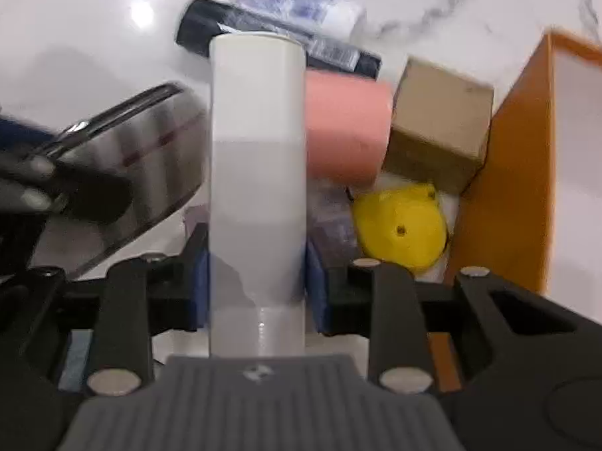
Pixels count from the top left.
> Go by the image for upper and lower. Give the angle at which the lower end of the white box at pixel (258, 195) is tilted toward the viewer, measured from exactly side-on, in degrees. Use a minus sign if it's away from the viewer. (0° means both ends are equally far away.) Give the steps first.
Ends: lower (258, 357); upper (257, 31)
Axis, upper to lower (right, down, forward): x=0.01, y=1.00, z=0.01
Result: 4
